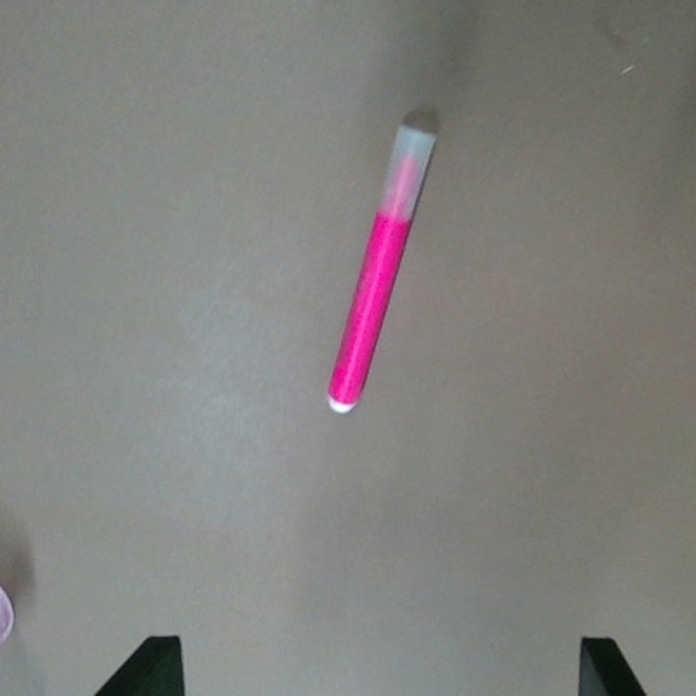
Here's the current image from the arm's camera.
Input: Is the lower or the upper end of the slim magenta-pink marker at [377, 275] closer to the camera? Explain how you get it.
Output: Ends: upper [420, 127]; lower [338, 412]
Axis, lower to upper (right, down, forward): [0.25, -0.89, -0.38]
Result: upper
